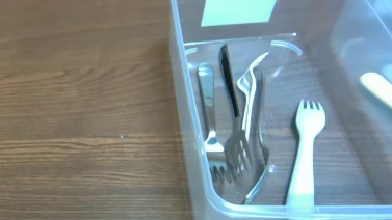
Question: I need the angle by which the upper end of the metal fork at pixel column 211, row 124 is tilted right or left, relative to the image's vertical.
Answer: 7° left.

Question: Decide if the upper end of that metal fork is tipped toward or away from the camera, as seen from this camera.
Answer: Away.

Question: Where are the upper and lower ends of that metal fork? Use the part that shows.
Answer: column 203, row 63 and column 218, row 183

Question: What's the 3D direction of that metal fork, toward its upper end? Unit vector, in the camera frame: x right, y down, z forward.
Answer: [-0.09, -0.72, 0.69]

